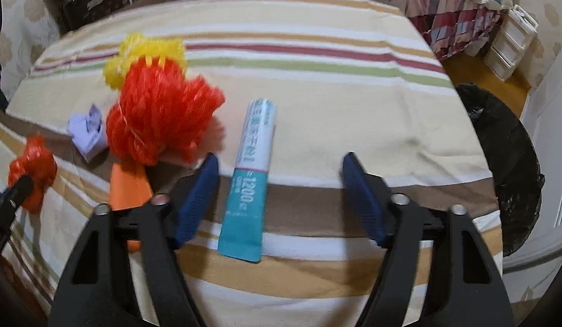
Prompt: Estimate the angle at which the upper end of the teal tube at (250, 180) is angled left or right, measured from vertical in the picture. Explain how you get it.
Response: Ends: upper (264, 99); lower (238, 260)
Result: right by 9 degrees

